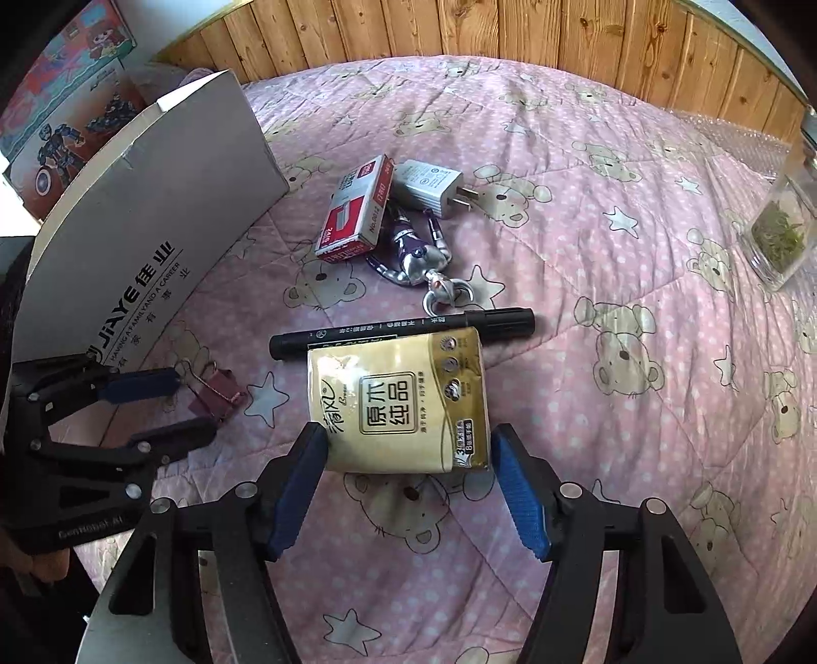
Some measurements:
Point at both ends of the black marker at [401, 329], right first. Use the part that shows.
[535, 317] and [268, 343]

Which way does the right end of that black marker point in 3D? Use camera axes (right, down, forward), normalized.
x=0.99, y=-0.10, z=-0.09

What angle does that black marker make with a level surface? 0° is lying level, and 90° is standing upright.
1°

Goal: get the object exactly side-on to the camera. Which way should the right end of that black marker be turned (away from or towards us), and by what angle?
turn it away from us by 8°

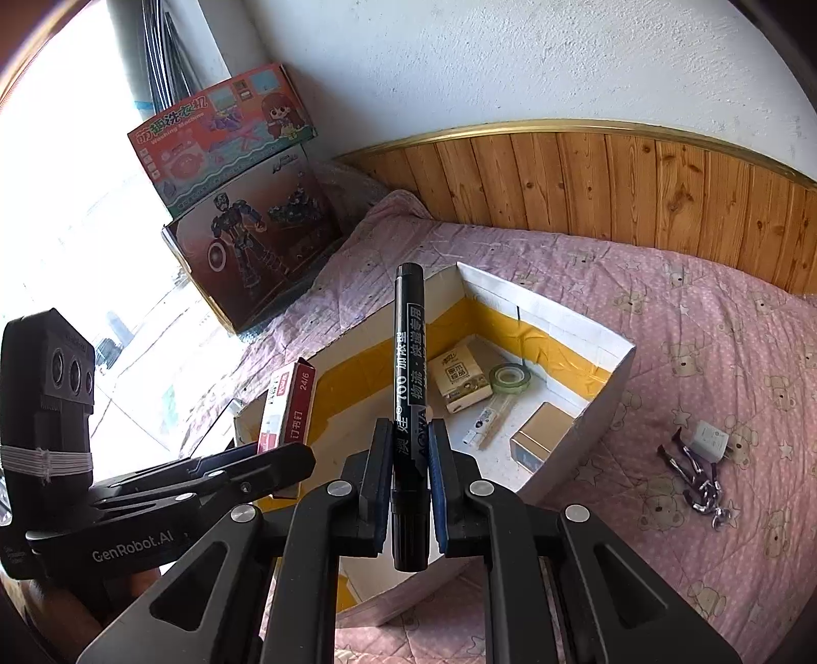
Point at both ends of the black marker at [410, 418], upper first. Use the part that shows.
[409, 262] and [410, 572]

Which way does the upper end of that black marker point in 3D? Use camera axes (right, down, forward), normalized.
x=0.00, y=-0.90, z=0.44

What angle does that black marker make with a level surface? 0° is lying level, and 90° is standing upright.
21°

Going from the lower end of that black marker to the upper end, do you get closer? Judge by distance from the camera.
no

